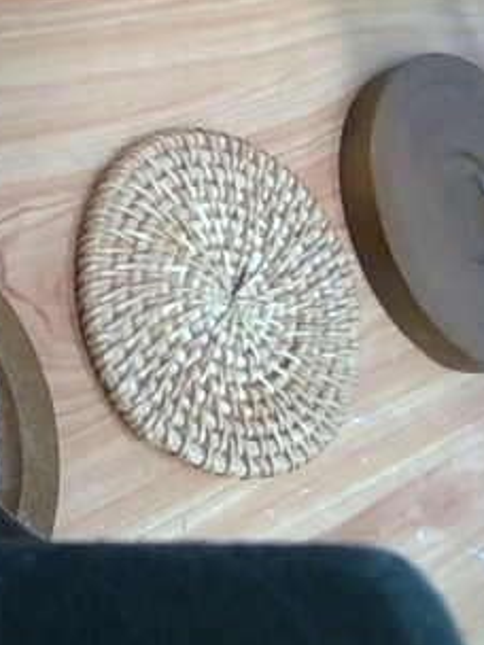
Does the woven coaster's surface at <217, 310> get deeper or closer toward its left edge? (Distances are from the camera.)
closer
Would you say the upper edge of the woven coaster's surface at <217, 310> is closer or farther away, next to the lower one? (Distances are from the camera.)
farther away
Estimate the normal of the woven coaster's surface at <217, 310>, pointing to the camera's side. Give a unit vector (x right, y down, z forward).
x=0.72, y=-0.17, z=-0.68
